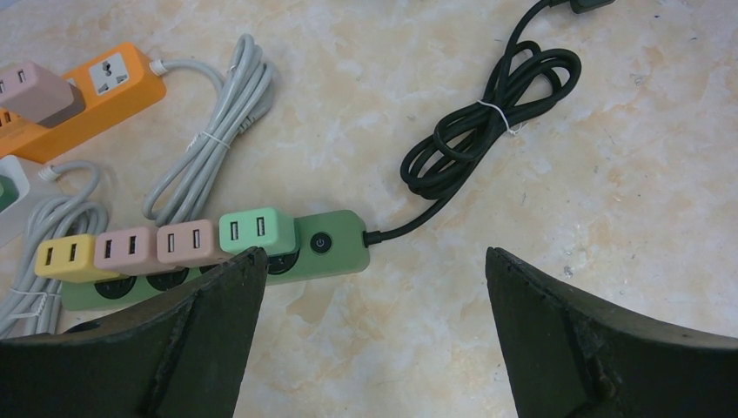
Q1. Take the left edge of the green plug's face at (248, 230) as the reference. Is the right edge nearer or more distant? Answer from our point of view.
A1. Nearer

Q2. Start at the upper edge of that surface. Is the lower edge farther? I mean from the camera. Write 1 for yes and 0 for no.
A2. 0

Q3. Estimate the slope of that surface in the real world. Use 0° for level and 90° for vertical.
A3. 0°

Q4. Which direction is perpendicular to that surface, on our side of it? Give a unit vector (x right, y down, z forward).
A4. (-0.14, -0.21, -0.97)

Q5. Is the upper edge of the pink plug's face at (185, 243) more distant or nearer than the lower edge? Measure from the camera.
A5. More distant

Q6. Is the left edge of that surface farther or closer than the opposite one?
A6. Farther

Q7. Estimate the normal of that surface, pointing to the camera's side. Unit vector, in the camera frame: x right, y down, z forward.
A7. (-0.15, -0.22, -0.97)

